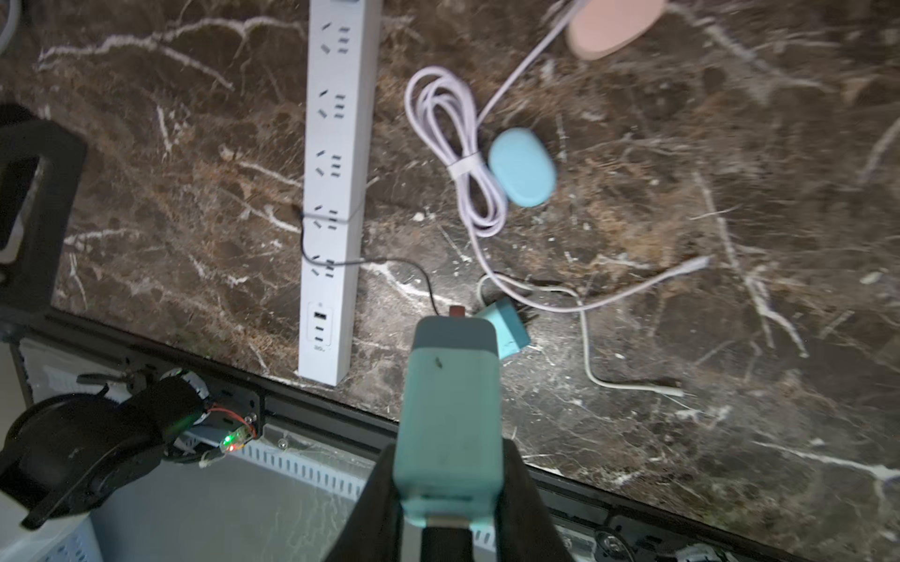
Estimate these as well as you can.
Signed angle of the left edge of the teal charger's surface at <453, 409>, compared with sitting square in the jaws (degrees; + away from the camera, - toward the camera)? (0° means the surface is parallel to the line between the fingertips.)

1

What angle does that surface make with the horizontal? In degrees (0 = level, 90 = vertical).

62°

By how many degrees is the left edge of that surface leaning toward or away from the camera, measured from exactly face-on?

0°

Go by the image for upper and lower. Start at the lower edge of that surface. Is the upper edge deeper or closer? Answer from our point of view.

Deeper

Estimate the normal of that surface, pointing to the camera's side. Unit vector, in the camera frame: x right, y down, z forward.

x=-0.01, y=-0.70, z=-0.71

